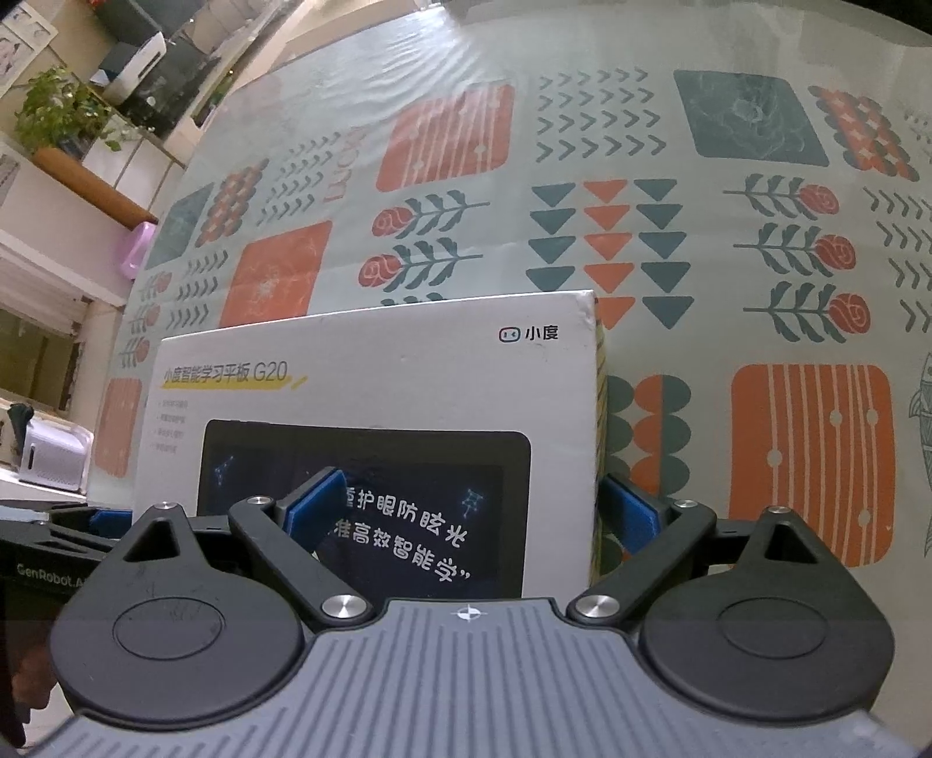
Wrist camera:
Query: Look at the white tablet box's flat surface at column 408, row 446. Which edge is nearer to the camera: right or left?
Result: right
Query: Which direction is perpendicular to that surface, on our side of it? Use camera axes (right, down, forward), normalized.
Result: (-0.32, -0.24, -0.91)
